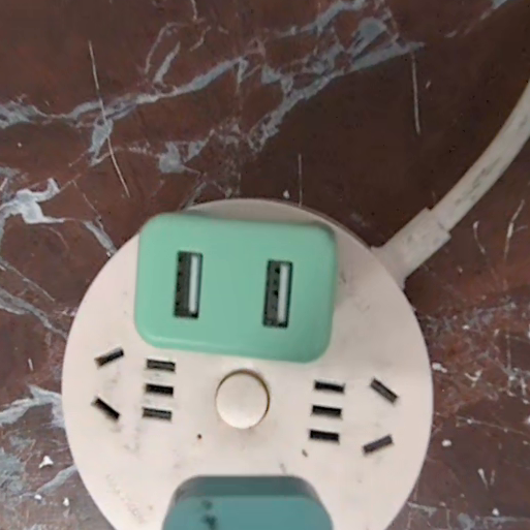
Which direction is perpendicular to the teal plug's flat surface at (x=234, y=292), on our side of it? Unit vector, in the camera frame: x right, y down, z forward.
[-0.09, 0.12, -0.99]

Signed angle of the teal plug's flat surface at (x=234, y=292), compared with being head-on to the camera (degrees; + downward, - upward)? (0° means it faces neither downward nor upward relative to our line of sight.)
9

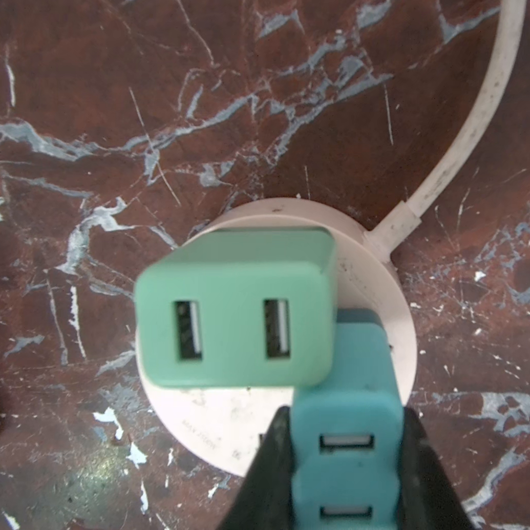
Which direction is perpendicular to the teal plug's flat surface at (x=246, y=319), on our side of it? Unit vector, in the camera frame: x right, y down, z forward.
[-0.19, 0.23, -0.95]

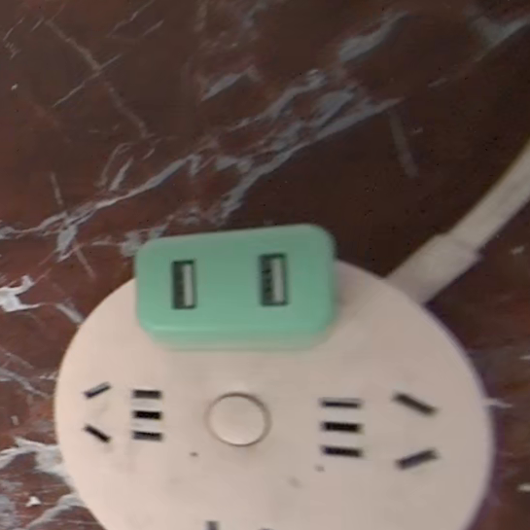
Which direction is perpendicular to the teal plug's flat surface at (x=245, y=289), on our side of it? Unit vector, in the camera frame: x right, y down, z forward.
[-0.01, -0.14, -0.99]

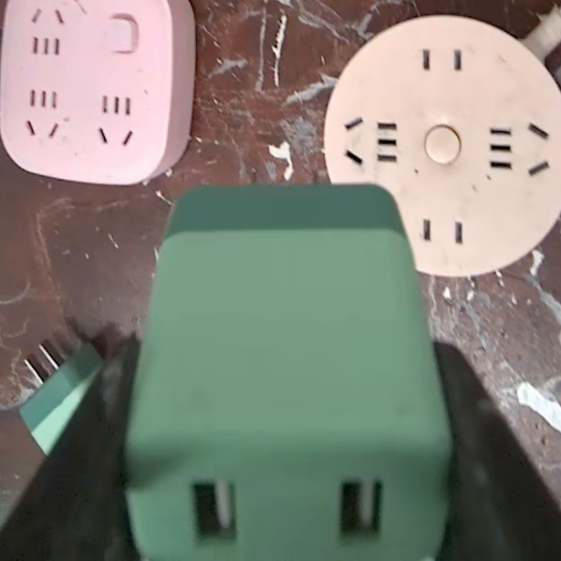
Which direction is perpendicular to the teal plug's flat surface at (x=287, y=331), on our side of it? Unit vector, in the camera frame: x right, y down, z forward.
[-0.02, -0.66, -0.75]

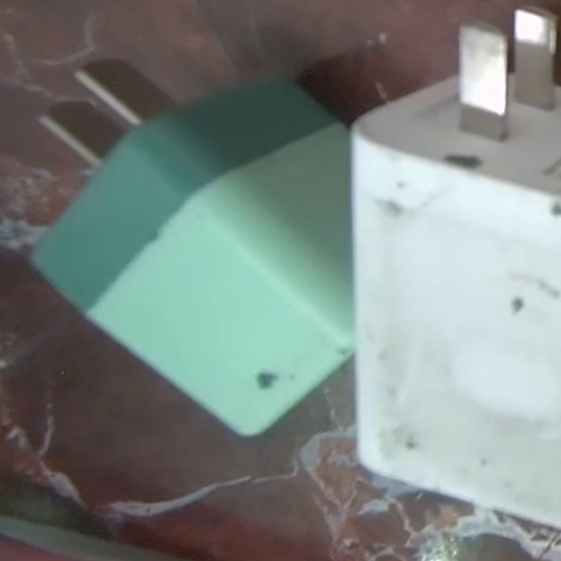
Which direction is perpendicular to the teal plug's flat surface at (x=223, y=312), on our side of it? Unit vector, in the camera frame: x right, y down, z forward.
[-0.64, 0.52, -0.57]

